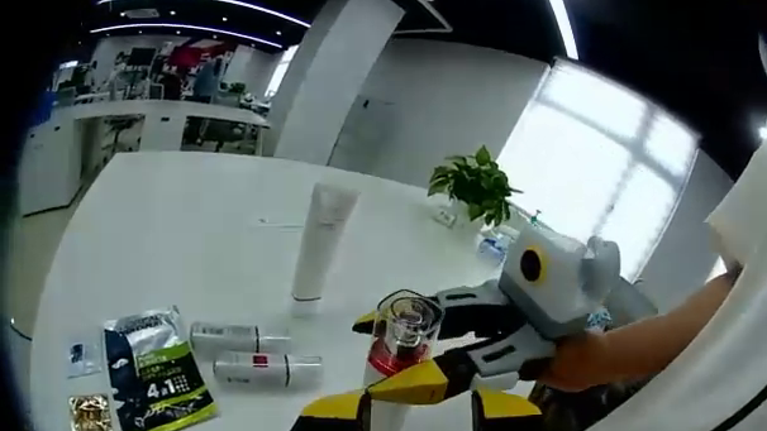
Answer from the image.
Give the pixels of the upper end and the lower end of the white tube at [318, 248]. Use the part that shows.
[338, 185] and [301, 313]
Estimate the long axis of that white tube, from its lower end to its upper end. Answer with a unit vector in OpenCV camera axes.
[0.36, -0.90, -0.26]
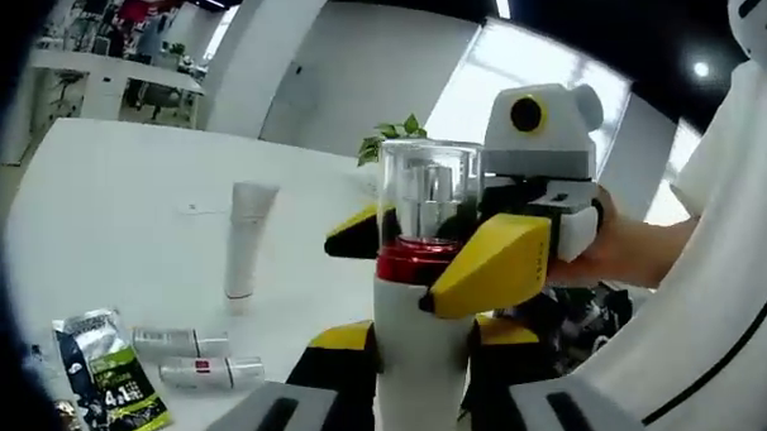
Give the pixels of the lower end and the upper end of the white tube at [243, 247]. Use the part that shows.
[238, 314] and [255, 180]
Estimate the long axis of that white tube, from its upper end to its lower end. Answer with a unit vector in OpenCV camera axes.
[-0.35, 0.88, 0.30]
